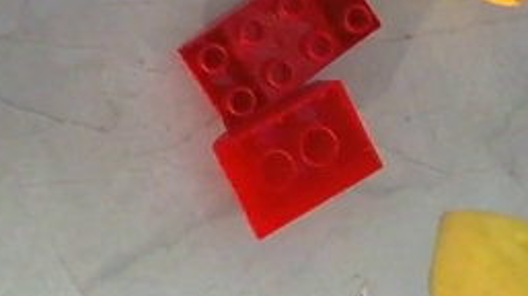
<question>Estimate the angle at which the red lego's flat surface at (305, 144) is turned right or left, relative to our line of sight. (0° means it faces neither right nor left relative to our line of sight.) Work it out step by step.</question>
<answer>Normal (right, down, forward): [0.33, 0.04, -0.94]
Result: 22° right</answer>
